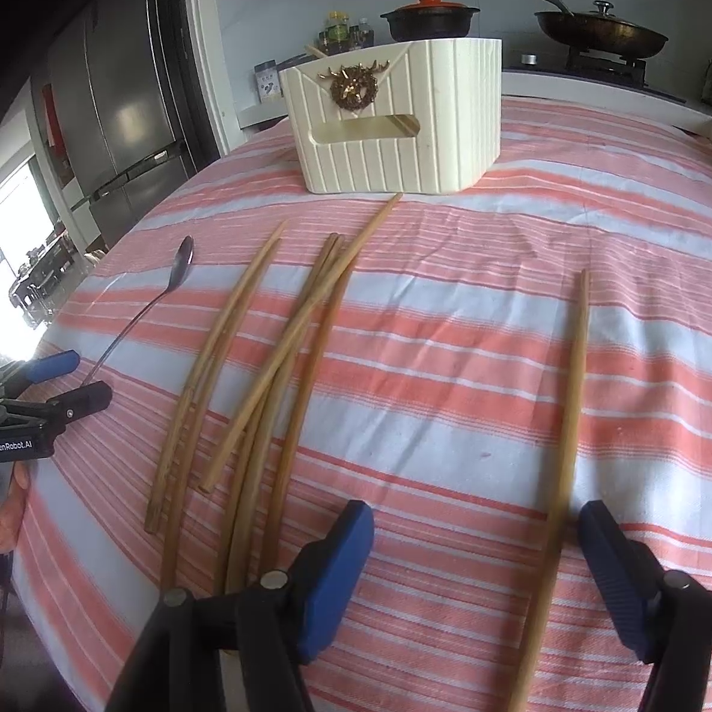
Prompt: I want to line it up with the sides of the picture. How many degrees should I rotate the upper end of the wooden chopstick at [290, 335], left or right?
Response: Turn it left by 33°.

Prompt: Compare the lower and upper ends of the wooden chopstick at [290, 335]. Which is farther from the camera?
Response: The upper end.

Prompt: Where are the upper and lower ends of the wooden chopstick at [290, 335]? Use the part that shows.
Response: [401, 193] and [206, 493]

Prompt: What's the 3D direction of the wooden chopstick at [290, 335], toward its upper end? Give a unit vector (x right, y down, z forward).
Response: (0.40, -0.75, 0.53)

